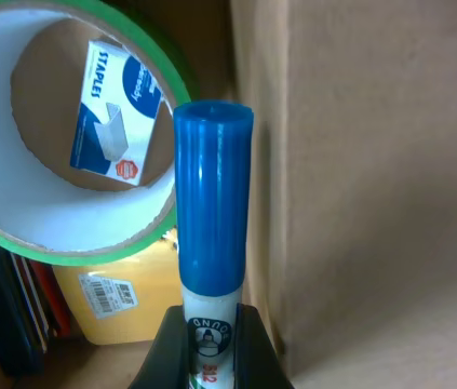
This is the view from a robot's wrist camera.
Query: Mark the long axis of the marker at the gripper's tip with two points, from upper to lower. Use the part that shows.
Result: 215,101 and 210,388
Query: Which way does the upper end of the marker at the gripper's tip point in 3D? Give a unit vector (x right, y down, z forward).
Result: x=0.03, y=-0.93, z=-0.36
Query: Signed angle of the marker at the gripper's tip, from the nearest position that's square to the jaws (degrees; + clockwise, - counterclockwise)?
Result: 1
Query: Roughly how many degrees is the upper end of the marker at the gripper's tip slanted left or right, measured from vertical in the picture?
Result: right by 1 deg
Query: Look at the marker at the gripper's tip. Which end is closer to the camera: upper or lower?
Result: the upper end
